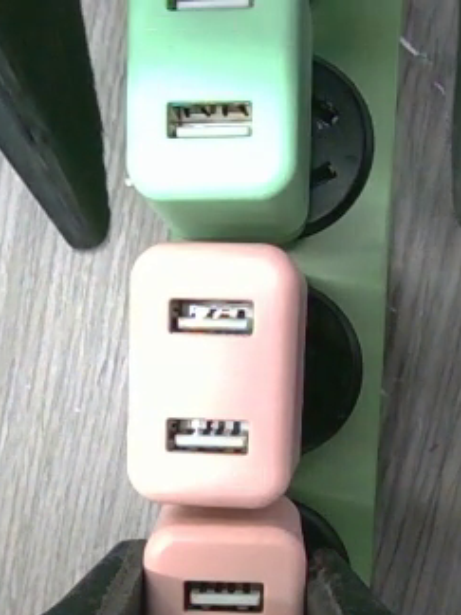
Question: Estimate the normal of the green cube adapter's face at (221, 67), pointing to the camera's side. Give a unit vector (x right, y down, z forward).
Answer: x=-0.05, y=-0.06, z=-1.00

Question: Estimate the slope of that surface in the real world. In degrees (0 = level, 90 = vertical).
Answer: 5°

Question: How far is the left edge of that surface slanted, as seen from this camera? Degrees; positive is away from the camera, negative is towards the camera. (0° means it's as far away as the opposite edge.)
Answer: 3

